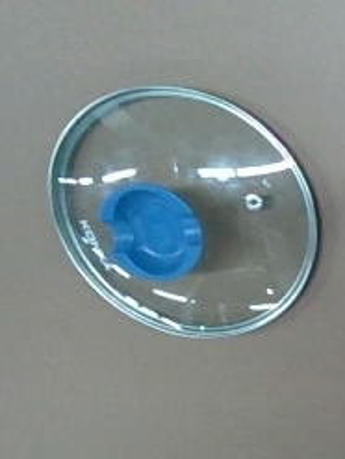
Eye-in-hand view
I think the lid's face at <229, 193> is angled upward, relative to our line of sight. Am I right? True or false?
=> false
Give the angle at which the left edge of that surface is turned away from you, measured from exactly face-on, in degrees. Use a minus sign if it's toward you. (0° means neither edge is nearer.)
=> 24
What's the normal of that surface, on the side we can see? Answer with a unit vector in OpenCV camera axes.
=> [-0.45, 0.23, -0.86]
